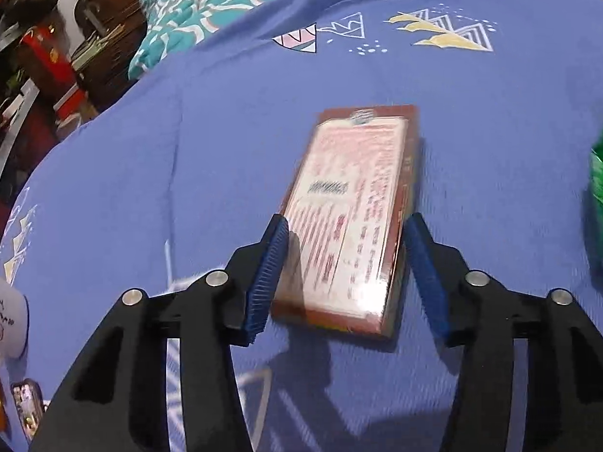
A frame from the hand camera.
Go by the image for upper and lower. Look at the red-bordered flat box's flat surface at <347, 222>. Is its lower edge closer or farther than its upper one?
Closer
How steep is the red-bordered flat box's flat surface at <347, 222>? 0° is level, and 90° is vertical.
6°
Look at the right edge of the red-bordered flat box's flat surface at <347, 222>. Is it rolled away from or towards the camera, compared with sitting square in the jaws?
Towards the camera
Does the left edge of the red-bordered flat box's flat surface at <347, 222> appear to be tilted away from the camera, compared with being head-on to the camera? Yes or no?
Yes
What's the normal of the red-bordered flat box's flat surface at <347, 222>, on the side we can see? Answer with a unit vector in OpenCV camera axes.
[-0.40, -0.43, -0.81]
